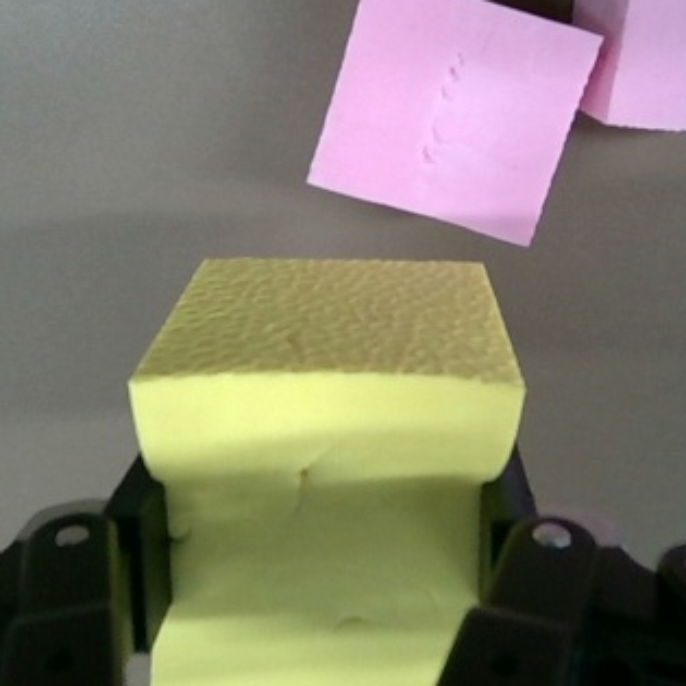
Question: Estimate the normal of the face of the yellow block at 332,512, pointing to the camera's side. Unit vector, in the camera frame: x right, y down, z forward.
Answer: x=-0.02, y=0.37, z=-0.93

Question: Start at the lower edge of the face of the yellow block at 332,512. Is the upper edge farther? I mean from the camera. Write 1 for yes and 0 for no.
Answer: 0

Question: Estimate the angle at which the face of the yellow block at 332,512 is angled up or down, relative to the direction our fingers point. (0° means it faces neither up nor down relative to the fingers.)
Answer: down by 5°

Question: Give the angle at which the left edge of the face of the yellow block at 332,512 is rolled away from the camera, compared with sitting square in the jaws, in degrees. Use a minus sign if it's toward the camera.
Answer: -1

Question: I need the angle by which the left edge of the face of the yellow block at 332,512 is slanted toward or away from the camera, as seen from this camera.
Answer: away from the camera by 2°

